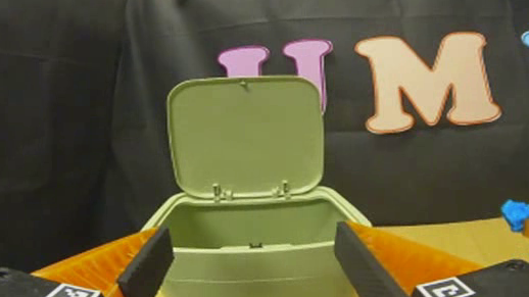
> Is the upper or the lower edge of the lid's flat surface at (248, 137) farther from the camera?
lower
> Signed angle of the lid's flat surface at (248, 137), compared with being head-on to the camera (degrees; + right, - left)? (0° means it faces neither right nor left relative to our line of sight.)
3
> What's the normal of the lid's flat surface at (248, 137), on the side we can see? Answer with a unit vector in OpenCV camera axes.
[0.10, 0.28, -0.96]
